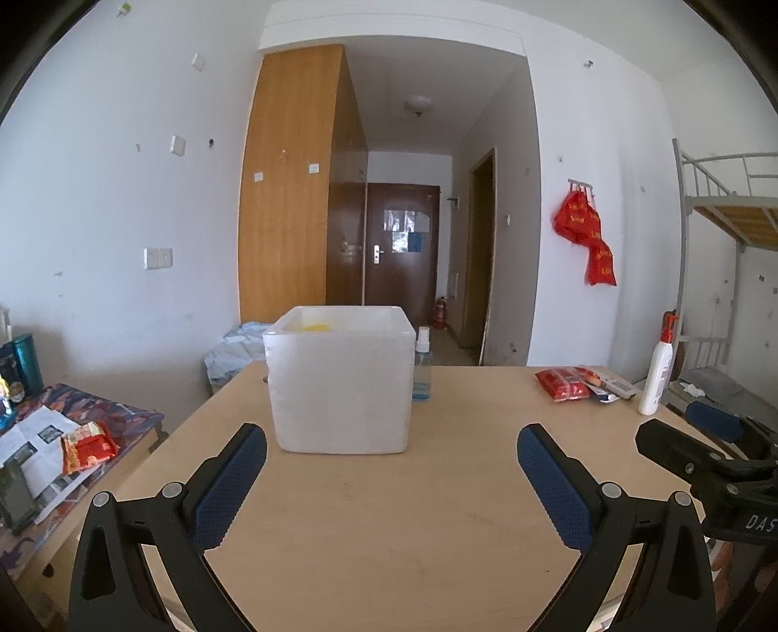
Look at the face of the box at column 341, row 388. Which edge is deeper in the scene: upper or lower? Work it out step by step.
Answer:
Normal (right, down, forward): (0.07, 0.20, -0.98)
Result: the lower edge
